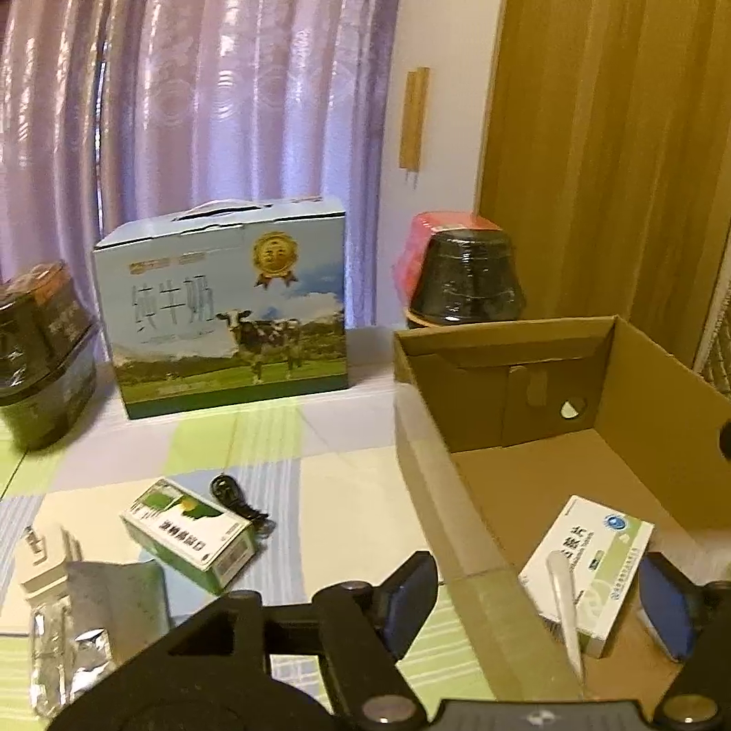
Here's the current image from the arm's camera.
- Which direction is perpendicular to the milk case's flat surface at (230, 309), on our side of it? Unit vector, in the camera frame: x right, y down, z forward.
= [0.13, 0.45, -0.88]
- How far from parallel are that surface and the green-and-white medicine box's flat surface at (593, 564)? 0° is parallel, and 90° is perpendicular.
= 89°
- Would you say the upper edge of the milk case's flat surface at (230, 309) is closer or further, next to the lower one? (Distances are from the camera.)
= closer
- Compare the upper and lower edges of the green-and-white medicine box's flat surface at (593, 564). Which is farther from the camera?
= the upper edge
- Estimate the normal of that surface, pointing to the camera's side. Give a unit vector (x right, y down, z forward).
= [-0.05, -0.88, -0.48]
